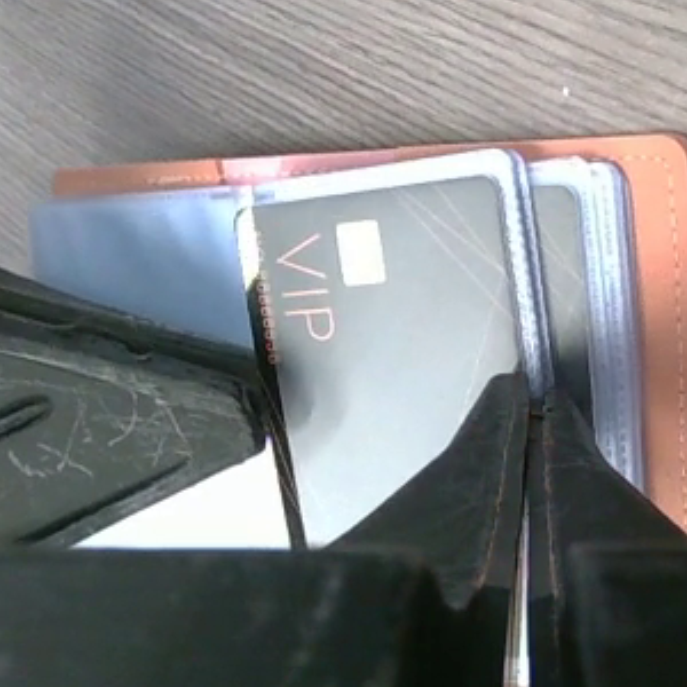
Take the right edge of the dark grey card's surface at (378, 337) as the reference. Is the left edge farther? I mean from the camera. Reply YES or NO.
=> YES
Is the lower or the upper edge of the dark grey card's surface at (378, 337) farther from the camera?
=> lower
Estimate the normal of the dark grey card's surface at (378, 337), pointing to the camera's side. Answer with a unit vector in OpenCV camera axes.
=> [-0.59, 0.26, -0.76]
